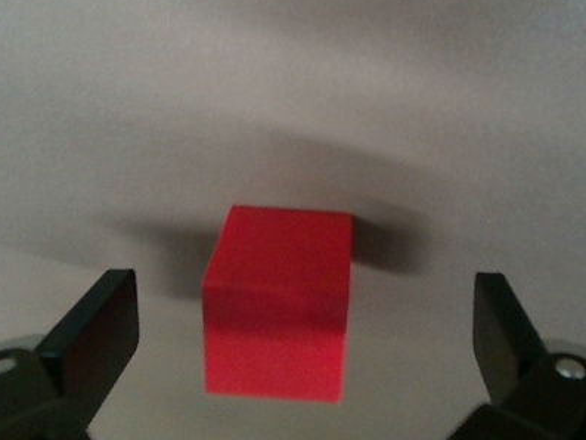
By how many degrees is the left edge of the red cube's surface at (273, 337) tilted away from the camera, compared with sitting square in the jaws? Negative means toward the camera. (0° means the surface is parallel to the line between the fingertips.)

2

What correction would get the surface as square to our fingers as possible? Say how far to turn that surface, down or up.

turn it up by 10°

